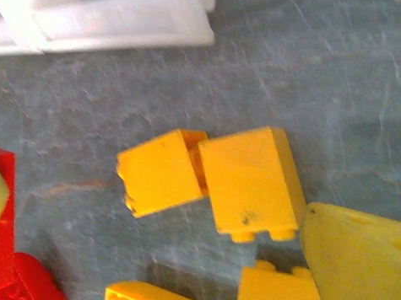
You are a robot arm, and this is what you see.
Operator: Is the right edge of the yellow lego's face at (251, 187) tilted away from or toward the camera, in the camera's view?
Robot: Toward
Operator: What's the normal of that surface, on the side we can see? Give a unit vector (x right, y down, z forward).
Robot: x=-0.37, y=0.03, z=-0.93
